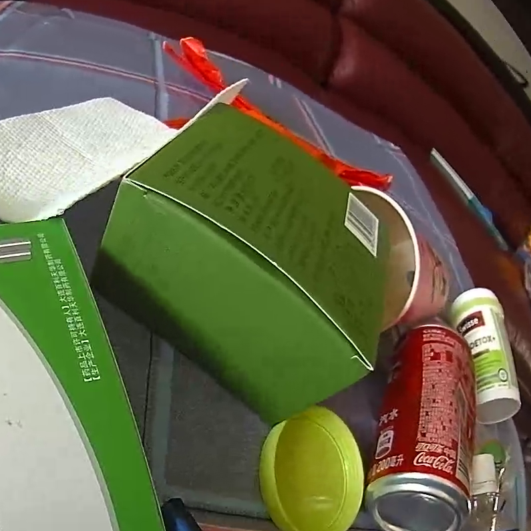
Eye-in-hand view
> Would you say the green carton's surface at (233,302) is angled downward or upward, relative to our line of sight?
Down
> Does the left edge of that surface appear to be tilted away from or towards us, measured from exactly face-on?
Away
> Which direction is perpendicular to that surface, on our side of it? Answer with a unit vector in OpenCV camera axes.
(-0.28, 0.55, -0.79)
